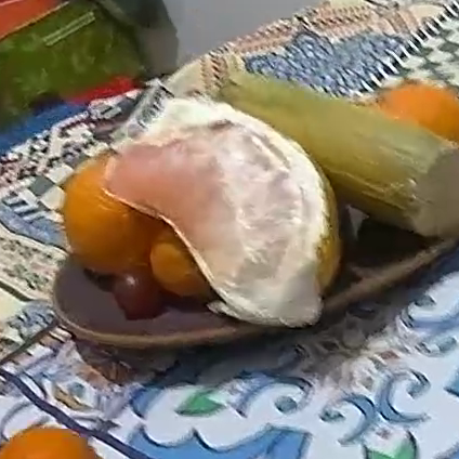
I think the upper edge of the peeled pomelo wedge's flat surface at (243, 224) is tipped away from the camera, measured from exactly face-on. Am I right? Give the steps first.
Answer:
Normal (right, down, forward): (-0.48, -0.45, -0.75)
Result: yes
